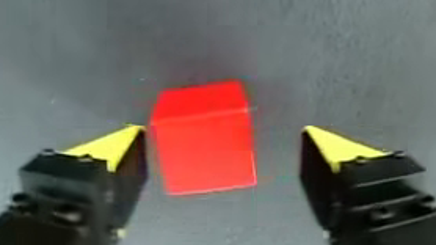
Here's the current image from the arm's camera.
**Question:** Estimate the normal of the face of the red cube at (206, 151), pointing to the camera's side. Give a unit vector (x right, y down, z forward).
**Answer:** x=0.04, y=0.41, z=-0.91

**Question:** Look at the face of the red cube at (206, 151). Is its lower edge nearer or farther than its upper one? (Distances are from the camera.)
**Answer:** farther

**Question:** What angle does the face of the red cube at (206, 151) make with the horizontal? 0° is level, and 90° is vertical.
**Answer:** 2 deg

